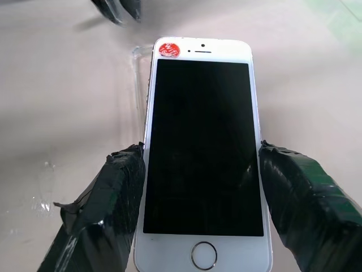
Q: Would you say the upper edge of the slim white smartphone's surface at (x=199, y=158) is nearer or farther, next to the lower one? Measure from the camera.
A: Farther
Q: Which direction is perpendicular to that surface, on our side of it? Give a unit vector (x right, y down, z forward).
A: (0.02, -0.38, -0.92)
